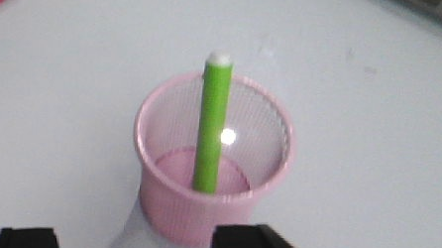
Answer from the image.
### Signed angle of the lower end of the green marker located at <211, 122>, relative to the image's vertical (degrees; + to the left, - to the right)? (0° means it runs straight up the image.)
6

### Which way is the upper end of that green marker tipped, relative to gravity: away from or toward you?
Away from me.

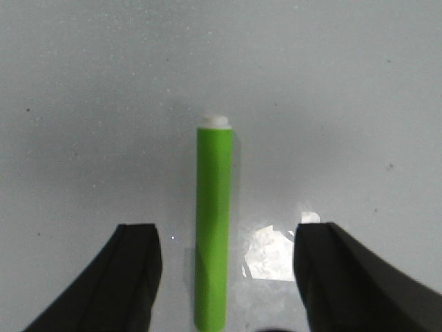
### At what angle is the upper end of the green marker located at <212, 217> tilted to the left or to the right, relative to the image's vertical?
2° to the right.

